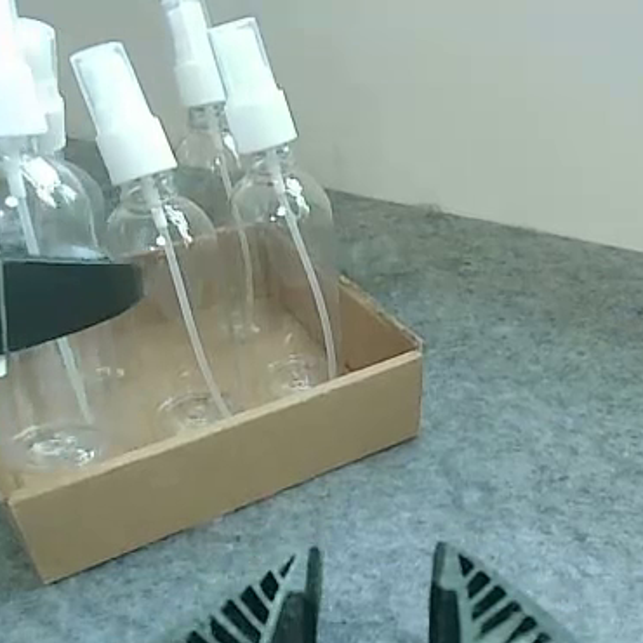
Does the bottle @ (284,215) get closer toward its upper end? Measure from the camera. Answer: yes
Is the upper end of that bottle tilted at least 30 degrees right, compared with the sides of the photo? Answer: no
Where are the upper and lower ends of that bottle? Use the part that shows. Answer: (229,22) and (333,384)
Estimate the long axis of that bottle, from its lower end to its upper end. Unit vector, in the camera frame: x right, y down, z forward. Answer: (-0.23, -0.83, -0.51)
